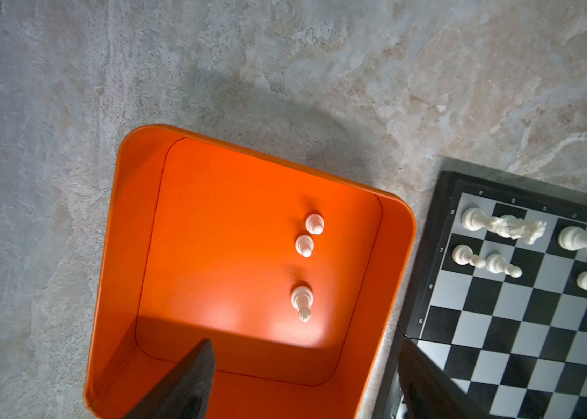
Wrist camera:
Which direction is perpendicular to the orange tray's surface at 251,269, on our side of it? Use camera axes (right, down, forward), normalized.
x=0.04, y=0.14, z=-0.99
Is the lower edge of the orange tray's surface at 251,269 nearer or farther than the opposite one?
Farther.
